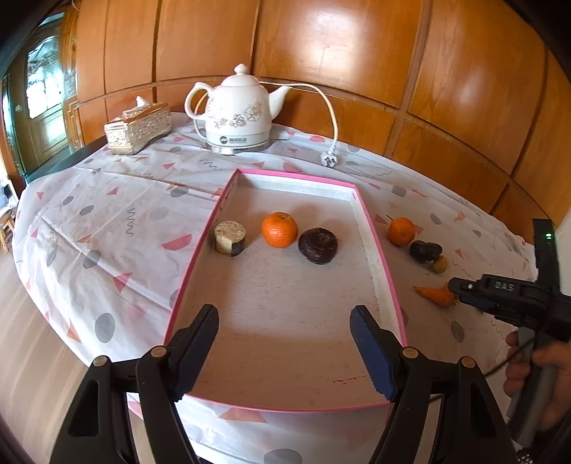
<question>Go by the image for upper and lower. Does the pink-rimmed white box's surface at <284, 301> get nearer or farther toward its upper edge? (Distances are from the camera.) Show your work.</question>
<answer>Normal (right, down, forward): (0.13, -0.73, -0.67)
Result: Farther</answer>
